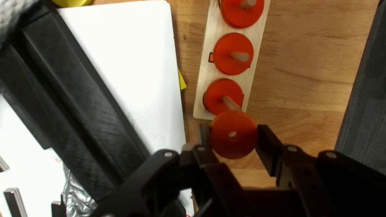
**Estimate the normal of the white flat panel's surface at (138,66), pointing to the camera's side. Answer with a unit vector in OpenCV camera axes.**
x=0.09, y=0.31, z=-0.95

